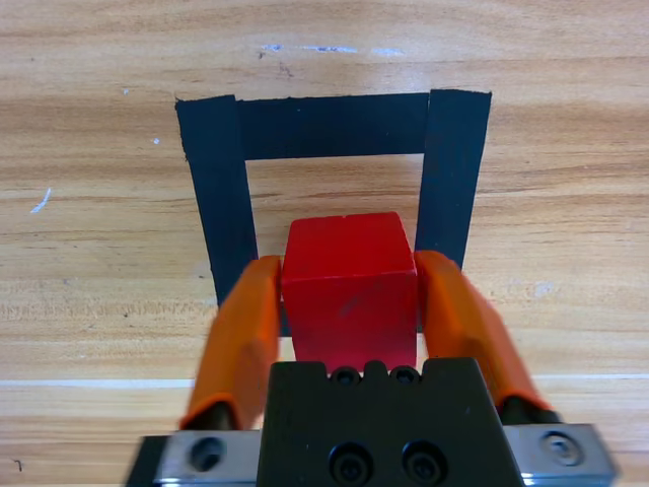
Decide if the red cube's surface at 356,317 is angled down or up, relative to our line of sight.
Down
